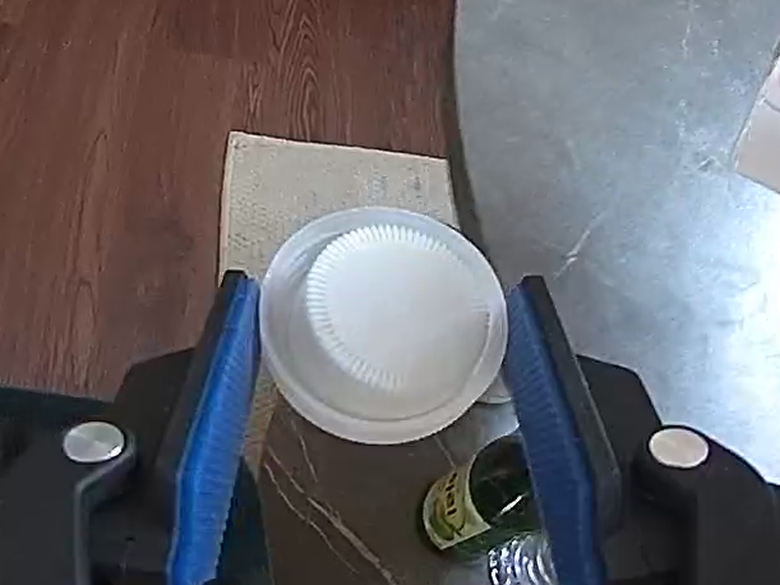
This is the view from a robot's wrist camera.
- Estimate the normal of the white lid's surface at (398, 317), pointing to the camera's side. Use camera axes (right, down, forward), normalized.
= [0.15, -0.33, -0.93]
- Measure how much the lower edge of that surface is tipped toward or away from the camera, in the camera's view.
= 18 degrees toward
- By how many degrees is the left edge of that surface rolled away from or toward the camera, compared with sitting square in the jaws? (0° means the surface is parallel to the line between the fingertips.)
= 7 degrees toward
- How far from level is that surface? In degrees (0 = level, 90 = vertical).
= 11 degrees
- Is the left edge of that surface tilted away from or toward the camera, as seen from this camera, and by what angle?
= 10 degrees toward
